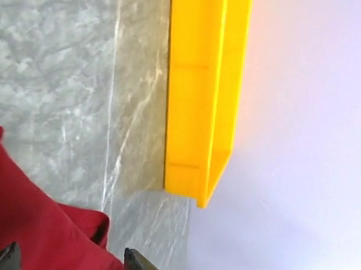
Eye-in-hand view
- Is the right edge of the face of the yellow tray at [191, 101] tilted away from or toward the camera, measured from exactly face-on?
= Toward the camera
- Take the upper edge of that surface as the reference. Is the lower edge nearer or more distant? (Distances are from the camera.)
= More distant
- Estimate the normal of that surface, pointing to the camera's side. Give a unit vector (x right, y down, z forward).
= [-0.45, 0.24, -0.86]
